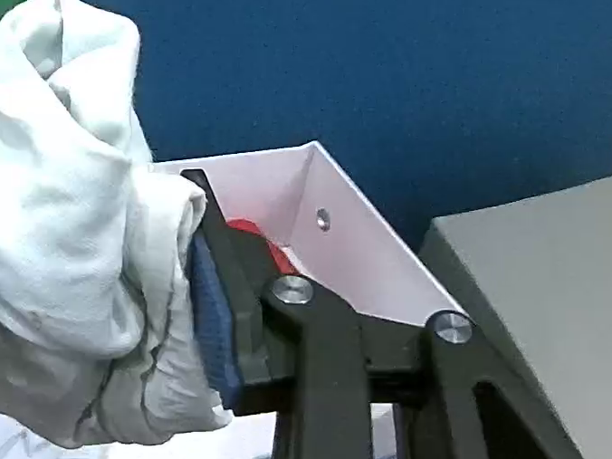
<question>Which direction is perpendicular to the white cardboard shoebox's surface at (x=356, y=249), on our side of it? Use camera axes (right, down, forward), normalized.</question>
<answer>[-0.86, 0.19, -0.48]</answer>
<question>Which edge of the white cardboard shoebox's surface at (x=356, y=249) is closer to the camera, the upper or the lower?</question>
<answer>upper</answer>
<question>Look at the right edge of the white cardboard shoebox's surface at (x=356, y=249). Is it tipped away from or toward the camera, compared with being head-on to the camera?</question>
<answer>toward</answer>
